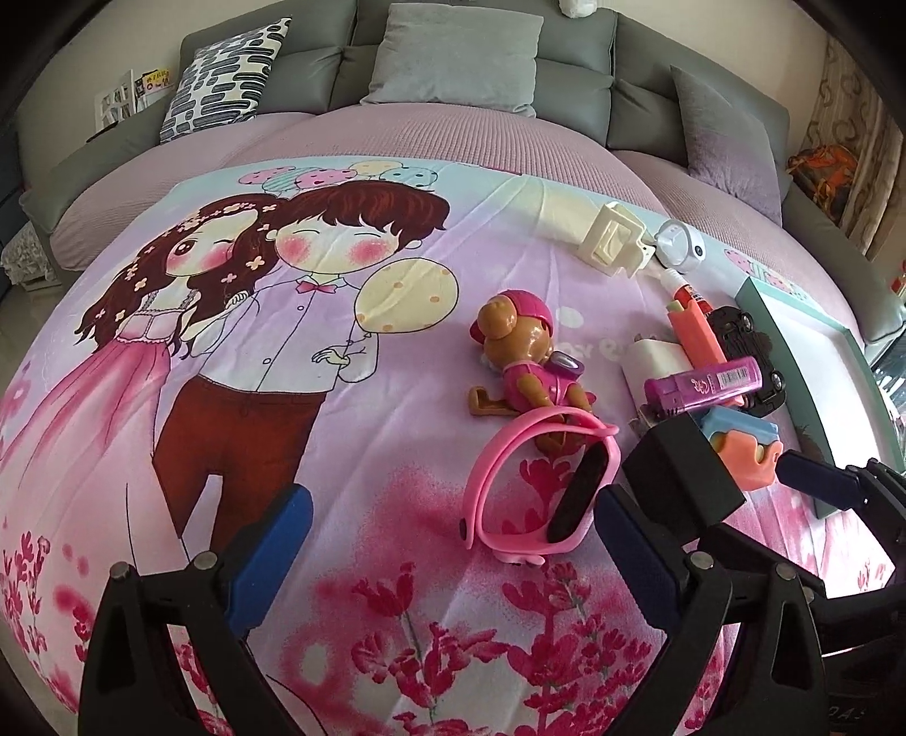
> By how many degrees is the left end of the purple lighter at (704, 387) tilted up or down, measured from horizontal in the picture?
Down by 16 degrees.
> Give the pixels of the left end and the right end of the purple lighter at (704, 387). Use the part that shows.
(646, 403) and (760, 370)
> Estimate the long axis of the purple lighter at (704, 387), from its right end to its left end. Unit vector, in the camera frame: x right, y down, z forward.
[-0.98, 0.19, 0.00]
